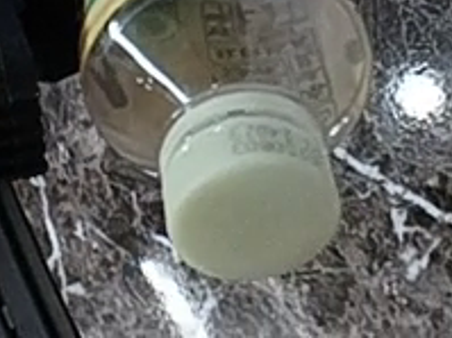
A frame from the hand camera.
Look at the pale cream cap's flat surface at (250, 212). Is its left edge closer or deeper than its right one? Closer.
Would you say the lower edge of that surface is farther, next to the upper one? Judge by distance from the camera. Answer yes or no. Yes.
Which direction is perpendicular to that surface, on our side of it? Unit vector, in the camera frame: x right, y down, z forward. [0.11, 0.49, -0.86]
